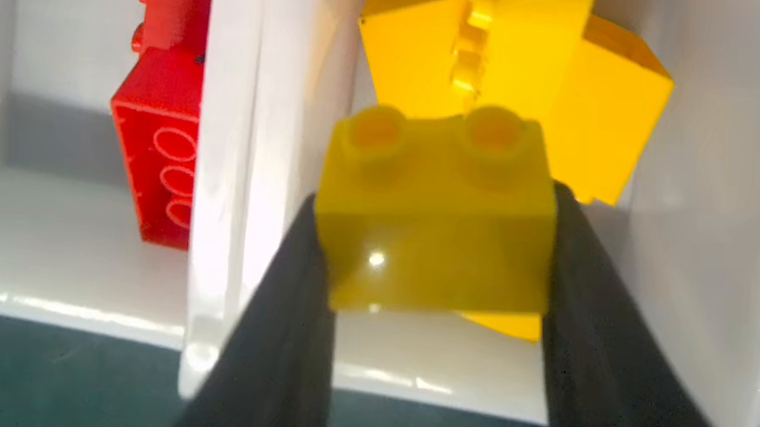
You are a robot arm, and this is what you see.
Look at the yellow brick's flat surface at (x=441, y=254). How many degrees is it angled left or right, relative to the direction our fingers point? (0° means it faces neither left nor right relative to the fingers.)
left by 2 degrees
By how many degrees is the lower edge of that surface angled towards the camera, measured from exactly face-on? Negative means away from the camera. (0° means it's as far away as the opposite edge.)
-47
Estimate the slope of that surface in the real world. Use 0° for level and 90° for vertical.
10 degrees
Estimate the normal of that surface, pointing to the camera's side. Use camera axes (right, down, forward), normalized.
x=-0.08, y=0.70, z=-0.71
